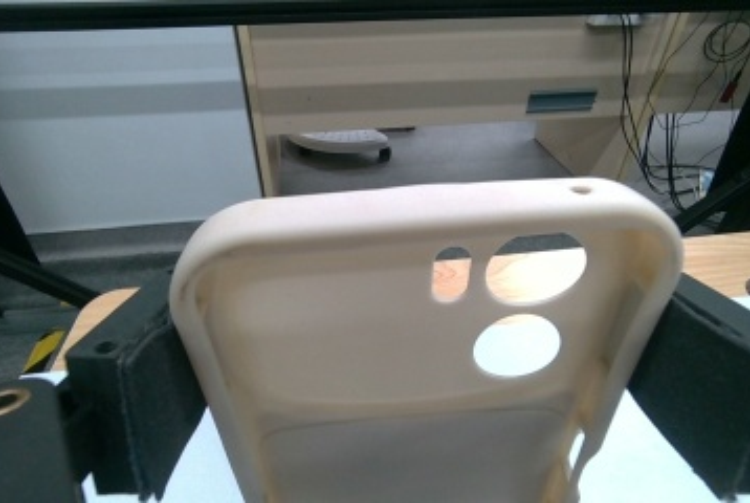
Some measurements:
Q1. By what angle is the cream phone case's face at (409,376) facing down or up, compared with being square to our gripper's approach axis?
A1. 11 degrees down

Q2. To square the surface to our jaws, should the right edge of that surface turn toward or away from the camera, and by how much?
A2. turn it 5 degrees toward the camera

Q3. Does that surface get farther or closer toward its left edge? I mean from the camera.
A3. closer

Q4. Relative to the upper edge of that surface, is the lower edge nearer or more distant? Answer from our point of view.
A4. more distant

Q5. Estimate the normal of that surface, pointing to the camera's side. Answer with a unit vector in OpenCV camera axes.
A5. (0.10, 0.48, -0.87)

